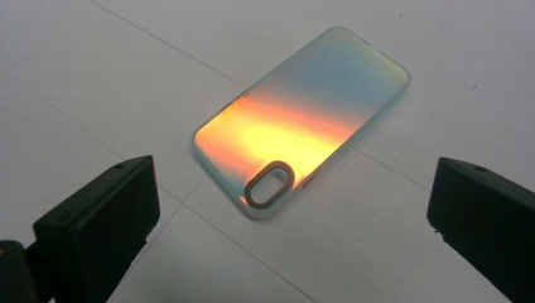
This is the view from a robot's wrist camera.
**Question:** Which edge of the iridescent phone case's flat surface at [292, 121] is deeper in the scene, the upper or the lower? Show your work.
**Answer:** Normal (right, down, forward): (-0.03, -0.36, -0.93)
Result: Upper

